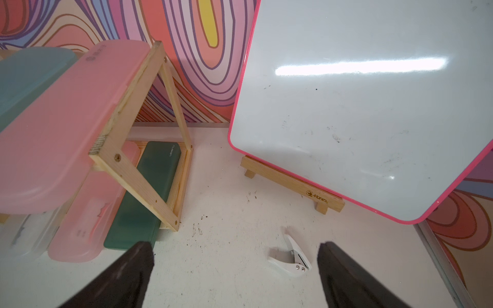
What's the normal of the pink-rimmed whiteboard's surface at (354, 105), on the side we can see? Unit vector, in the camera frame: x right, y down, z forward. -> x=-0.34, y=0.33, z=-0.88
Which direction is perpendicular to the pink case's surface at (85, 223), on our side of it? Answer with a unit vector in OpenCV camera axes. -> x=0.01, y=-0.55, z=-0.83
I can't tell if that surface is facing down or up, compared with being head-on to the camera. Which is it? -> up
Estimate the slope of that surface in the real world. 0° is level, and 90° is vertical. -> 3 degrees
